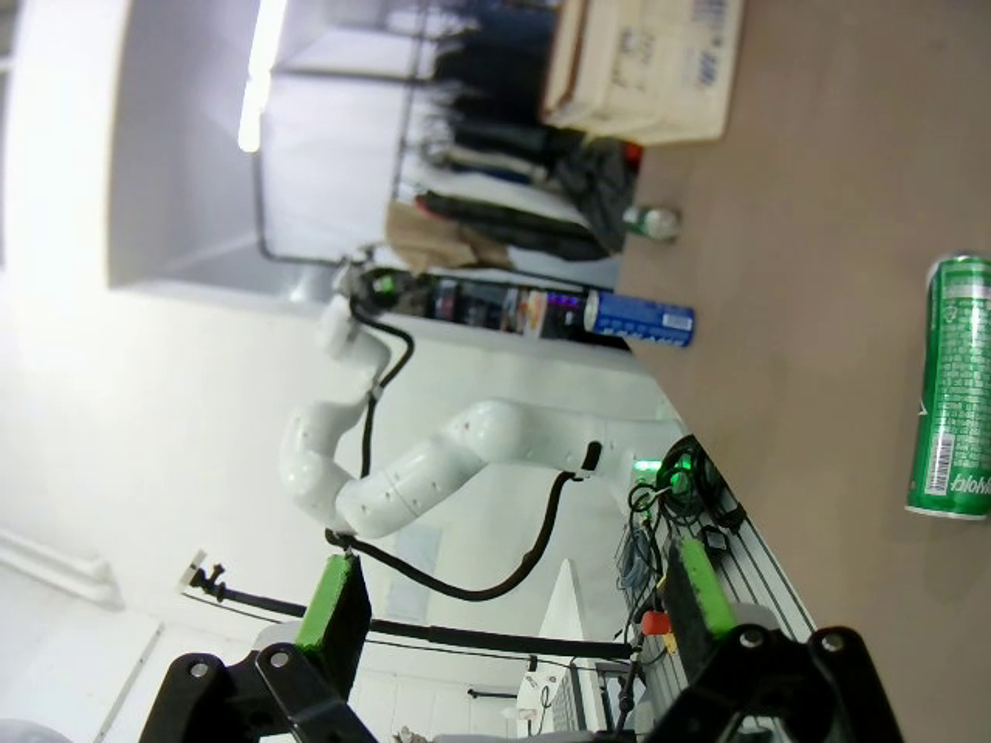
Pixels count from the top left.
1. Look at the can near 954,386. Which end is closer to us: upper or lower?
The lower end.
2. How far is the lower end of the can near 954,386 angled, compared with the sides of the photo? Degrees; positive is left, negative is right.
2
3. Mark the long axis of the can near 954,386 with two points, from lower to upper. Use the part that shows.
941,516 and 951,256
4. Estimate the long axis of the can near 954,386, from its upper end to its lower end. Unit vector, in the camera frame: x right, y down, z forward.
x=-0.15, y=0.98, z=-0.11
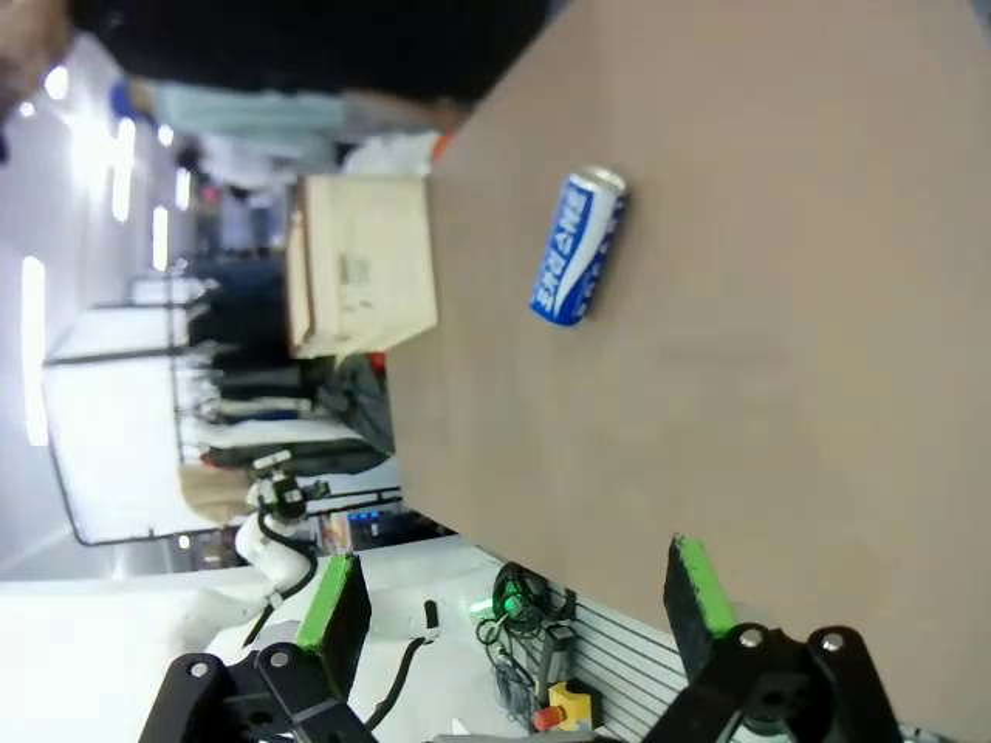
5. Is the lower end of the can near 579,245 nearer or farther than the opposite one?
Farther.
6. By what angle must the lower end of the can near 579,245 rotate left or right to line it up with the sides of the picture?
Turn it right by 20 degrees.
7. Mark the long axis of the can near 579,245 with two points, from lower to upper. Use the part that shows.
551,322 and 606,169
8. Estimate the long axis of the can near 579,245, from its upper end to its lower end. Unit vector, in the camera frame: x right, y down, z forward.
x=-0.25, y=0.78, z=0.58
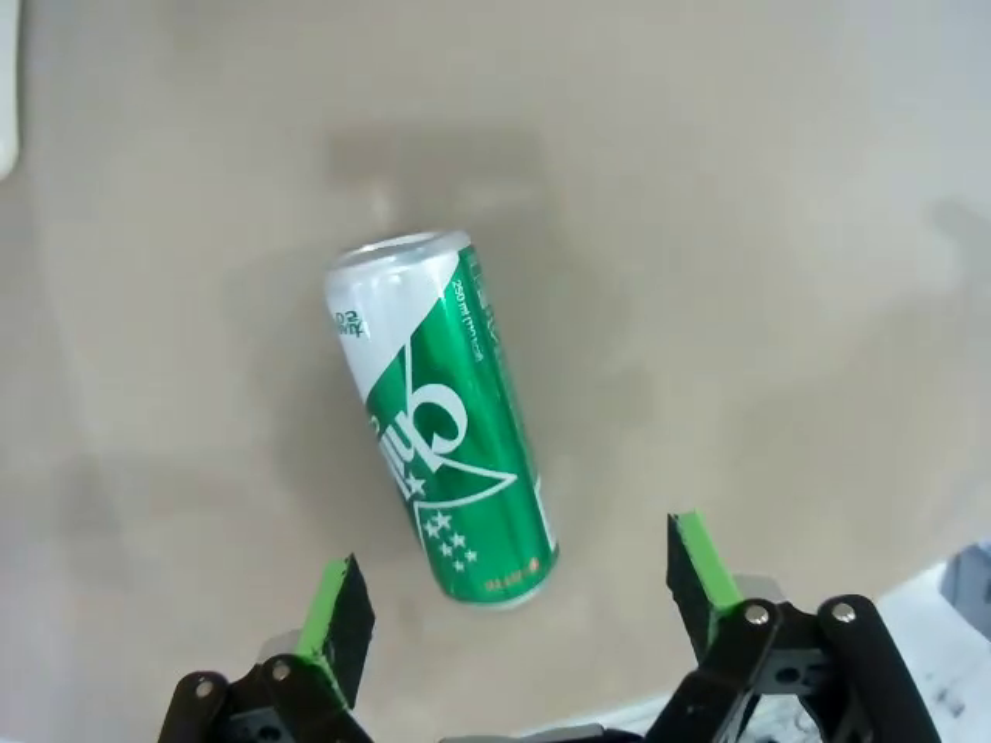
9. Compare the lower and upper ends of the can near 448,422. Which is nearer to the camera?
The upper end.
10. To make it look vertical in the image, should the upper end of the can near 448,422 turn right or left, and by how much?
Turn it right by 19 degrees.
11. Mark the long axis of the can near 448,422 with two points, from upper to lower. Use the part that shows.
388,238 and 511,604
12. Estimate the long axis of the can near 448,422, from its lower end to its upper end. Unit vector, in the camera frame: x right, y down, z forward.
x=-0.27, y=-0.91, z=-0.31
